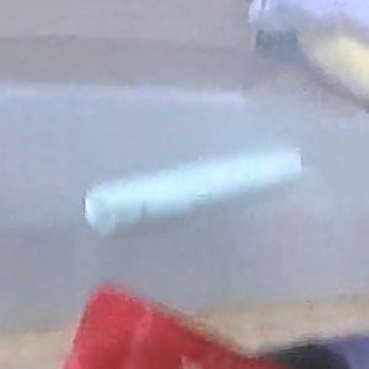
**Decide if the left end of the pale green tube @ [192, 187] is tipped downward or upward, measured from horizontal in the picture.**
down

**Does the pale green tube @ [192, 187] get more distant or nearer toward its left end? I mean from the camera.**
nearer

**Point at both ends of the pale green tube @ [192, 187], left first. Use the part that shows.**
[82, 215] and [302, 160]

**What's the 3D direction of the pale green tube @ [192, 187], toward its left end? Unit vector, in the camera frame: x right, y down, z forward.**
[-0.90, 0.24, -0.36]

